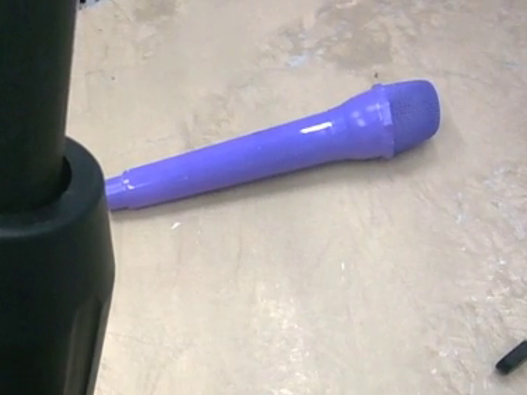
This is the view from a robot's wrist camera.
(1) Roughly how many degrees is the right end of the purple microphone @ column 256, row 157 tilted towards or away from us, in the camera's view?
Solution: Towards us by 3°.
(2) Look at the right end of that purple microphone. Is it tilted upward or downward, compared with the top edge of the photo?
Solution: Upward.
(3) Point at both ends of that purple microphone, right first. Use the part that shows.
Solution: column 440, row 109 and column 106, row 196
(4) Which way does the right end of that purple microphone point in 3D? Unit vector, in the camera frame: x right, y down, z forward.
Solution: [0.98, -0.20, -0.04]
